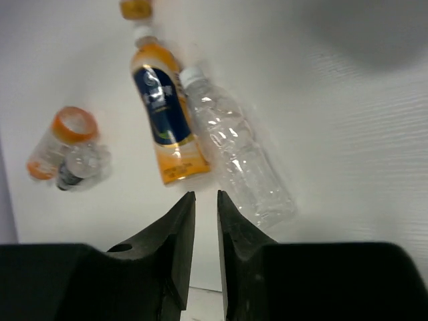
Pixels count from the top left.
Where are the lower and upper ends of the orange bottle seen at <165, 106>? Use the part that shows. <184, 178> and <142, 24>
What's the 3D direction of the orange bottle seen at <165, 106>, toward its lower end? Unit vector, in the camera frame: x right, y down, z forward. x=0.27, y=0.96, z=-0.10
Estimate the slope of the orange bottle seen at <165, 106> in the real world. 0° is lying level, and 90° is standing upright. 2 degrees.
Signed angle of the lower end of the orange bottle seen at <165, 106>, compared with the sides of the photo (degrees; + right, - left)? 15
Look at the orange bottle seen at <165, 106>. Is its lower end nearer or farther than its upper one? Nearer.
